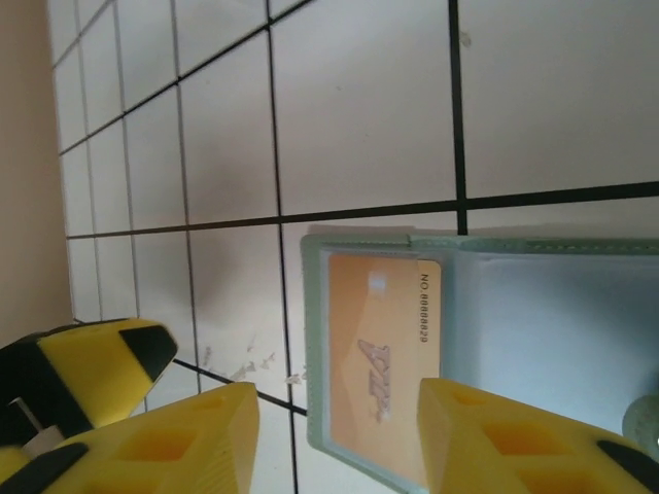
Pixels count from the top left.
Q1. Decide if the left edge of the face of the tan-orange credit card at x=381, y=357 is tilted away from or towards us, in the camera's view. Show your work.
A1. Normal (right, down, forward): [-0.69, 0.06, -0.72]
Result: Away from us.

